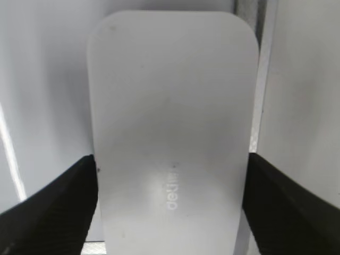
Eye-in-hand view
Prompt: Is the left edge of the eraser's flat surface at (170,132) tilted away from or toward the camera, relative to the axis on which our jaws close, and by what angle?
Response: 4° toward

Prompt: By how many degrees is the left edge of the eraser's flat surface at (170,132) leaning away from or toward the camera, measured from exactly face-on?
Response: 6° toward

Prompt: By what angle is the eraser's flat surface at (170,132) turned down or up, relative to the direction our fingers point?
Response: 7° up

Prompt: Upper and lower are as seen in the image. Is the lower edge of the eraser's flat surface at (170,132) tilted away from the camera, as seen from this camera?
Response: yes

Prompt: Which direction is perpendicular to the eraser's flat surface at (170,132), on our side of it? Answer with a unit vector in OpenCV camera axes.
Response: [0.10, 0.33, -0.94]

